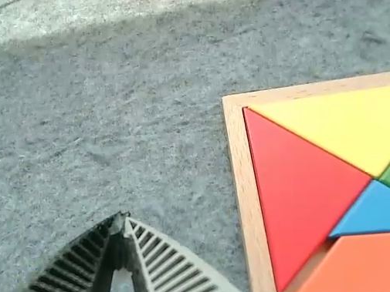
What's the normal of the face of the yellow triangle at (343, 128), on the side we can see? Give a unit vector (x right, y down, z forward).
[-0.08, -0.52, -0.85]
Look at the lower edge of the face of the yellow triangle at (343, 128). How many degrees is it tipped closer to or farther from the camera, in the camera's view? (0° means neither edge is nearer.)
35 degrees closer.
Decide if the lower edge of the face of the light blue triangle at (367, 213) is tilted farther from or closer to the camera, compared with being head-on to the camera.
Closer.
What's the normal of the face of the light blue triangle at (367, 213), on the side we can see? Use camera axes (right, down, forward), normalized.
[-0.07, -0.48, -0.88]
